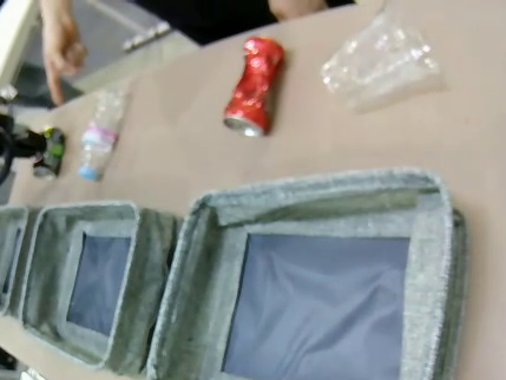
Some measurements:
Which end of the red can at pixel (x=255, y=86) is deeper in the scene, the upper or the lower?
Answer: the upper end
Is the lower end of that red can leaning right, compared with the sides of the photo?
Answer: no
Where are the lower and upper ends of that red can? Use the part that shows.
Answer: (x=241, y=133) and (x=268, y=38)
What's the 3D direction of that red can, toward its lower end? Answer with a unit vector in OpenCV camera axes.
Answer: [-0.29, 0.94, -0.18]
